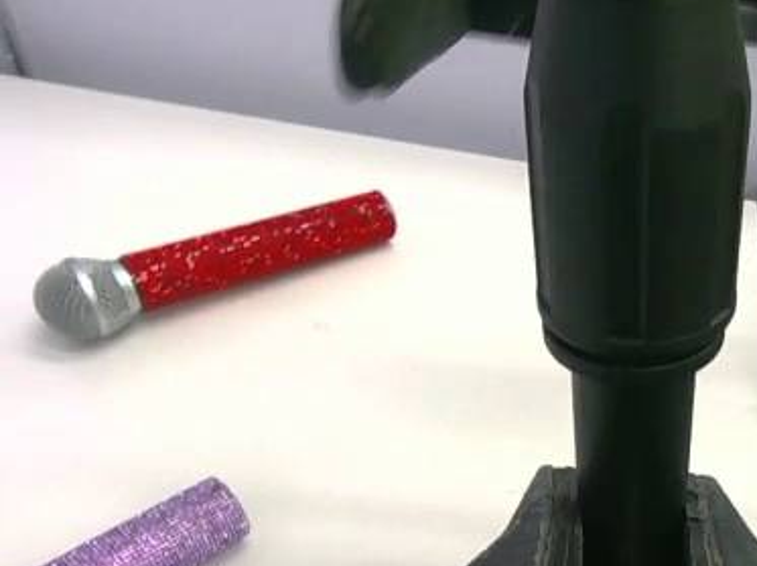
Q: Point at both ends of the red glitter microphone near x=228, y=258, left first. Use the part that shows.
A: x=38, y=313 and x=391, y=210
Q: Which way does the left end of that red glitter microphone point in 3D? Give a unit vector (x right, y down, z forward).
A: [-0.85, 0.32, -0.41]
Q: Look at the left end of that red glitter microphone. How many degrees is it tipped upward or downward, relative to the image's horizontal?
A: 16° down
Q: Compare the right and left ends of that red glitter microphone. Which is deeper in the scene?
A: Right
